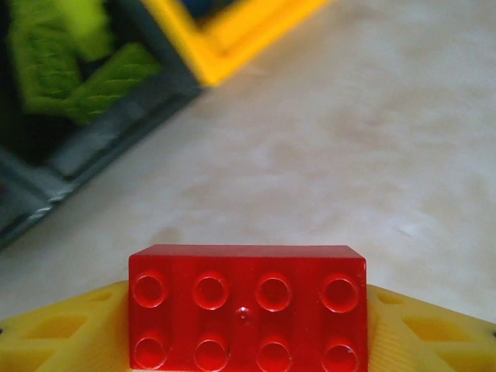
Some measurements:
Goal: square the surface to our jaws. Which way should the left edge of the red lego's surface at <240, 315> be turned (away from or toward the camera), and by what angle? turn it toward the camera by 5°
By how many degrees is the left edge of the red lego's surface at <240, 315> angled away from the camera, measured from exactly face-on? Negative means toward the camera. 7
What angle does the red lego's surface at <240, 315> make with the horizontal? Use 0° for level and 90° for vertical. 8°
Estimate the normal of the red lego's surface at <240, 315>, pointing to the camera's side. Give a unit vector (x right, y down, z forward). (-0.08, -0.05, -1.00)
